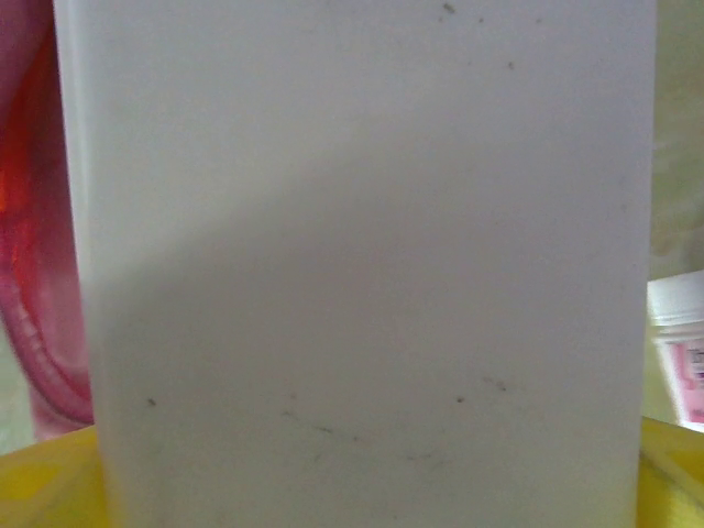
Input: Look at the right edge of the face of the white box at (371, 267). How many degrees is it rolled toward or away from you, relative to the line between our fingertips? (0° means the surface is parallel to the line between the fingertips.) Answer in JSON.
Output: {"direction": "away", "degrees": 1}
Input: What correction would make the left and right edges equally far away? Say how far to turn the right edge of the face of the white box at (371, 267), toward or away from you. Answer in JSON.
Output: {"turn": "toward", "degrees": 3}
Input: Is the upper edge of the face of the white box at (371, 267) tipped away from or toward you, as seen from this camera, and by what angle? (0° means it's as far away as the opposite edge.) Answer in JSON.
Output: {"direction": "toward", "degrees": 5}
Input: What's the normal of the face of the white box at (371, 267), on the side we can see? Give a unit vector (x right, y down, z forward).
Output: x=0.00, y=0.08, z=-1.00
